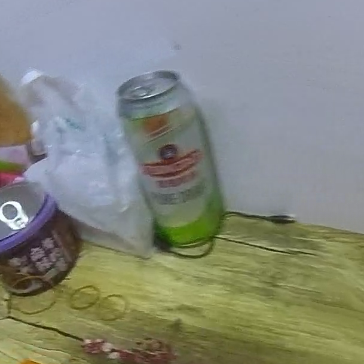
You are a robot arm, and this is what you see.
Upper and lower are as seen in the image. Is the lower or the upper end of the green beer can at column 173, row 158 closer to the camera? the upper end
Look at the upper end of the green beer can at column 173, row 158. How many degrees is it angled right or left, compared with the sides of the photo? left by 16°
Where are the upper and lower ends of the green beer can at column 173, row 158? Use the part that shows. column 148, row 72 and column 197, row 246
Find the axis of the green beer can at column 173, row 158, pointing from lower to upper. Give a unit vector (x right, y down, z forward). [-0.21, -0.82, -0.53]
